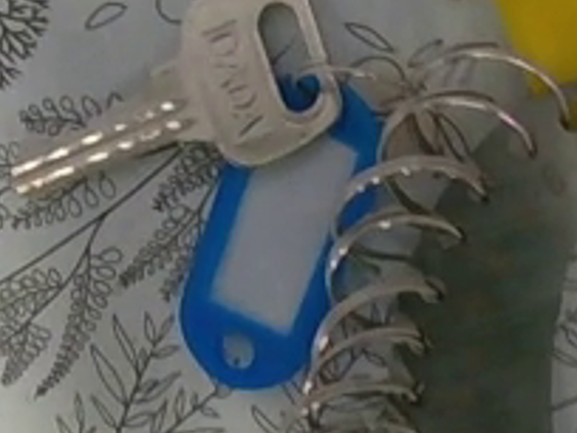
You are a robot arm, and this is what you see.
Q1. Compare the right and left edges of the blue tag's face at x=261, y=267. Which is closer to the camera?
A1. Right

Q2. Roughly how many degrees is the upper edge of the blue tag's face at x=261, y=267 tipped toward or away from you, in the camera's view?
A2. 6 degrees toward

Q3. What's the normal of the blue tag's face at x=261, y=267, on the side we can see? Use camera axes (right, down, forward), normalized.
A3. x=-0.23, y=0.06, z=-0.97

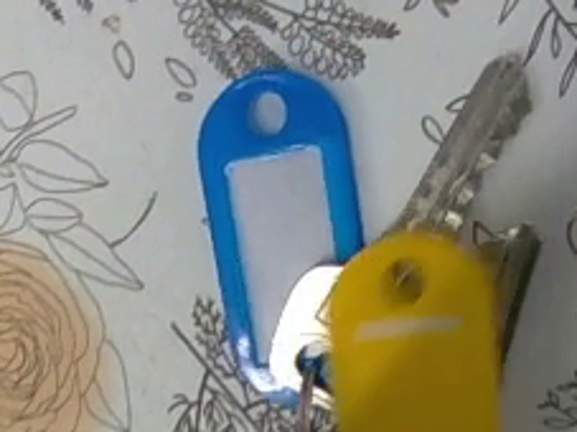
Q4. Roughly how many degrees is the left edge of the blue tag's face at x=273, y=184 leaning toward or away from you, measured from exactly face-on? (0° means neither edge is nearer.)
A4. 19 degrees away

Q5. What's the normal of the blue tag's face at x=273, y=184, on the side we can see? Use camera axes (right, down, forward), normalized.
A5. x=-0.31, y=0.09, z=-0.95

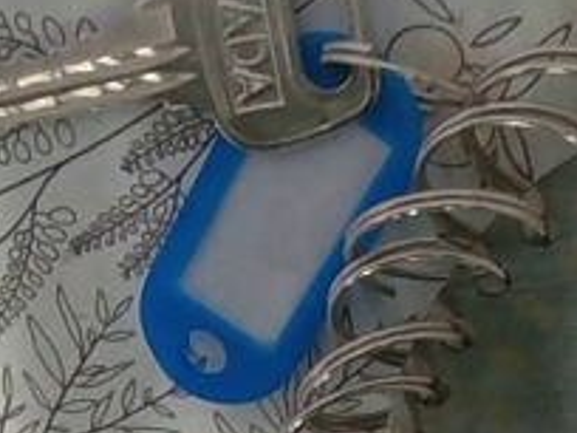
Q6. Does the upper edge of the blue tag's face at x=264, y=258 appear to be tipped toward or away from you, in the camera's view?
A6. Toward

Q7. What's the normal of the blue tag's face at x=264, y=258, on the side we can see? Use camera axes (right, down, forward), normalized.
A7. x=-0.24, y=0.24, z=-0.94

